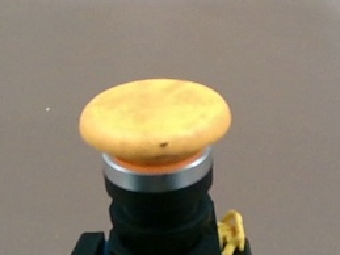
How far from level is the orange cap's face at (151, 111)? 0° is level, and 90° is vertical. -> 2°
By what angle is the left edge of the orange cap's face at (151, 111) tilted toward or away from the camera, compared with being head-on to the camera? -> away by 6°
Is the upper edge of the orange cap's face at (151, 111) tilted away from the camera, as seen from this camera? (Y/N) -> Y
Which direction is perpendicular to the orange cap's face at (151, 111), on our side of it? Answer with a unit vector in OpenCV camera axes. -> x=-0.04, y=-0.83, z=-0.56
